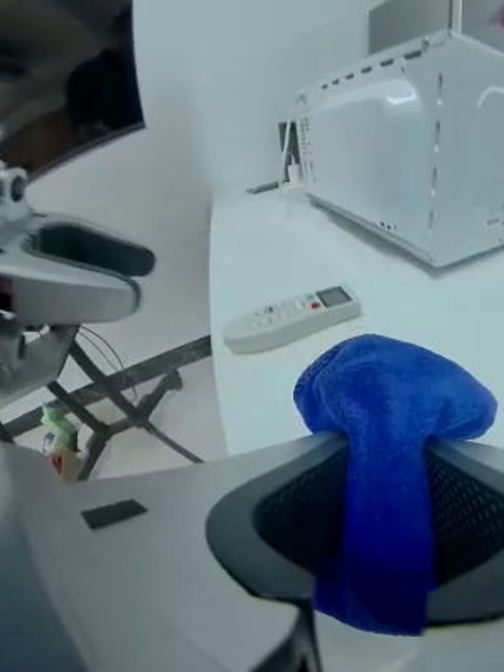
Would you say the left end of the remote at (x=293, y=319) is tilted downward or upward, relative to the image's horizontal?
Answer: down
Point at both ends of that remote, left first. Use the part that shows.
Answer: (x=224, y=342) and (x=358, y=298)
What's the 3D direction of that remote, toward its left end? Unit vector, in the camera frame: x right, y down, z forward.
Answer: x=-0.94, y=0.32, z=0.12
